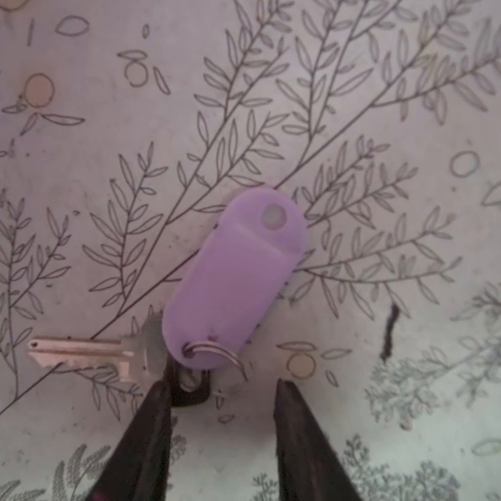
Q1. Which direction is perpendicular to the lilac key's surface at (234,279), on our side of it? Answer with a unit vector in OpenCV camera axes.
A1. (0.00, 0.31, -0.95)

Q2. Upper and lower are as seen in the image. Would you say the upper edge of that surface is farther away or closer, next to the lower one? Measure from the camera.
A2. Closer

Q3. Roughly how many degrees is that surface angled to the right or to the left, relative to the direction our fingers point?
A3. 5 degrees left

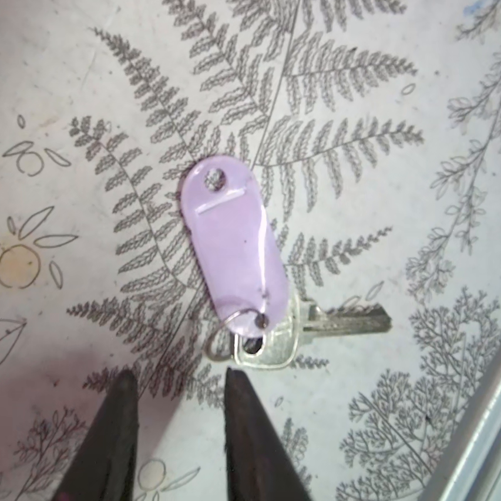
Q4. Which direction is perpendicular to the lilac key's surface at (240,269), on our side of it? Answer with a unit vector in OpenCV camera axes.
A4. (0.41, 0.29, -0.87)

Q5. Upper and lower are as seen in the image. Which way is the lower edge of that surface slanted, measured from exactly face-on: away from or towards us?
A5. Away

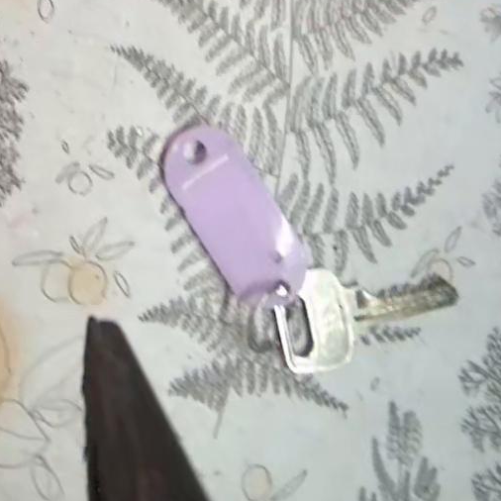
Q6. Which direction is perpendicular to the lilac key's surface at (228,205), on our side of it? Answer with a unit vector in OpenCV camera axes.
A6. (0.26, 0.23, -0.94)

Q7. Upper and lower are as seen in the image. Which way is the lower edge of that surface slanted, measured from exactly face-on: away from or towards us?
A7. Away

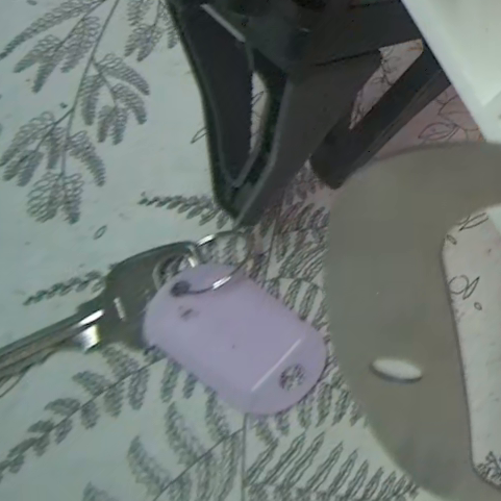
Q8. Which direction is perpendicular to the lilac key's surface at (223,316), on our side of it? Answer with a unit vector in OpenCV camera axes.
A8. (0.11, -0.40, -0.91)

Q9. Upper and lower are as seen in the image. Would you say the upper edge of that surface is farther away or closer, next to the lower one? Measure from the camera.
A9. Farther away

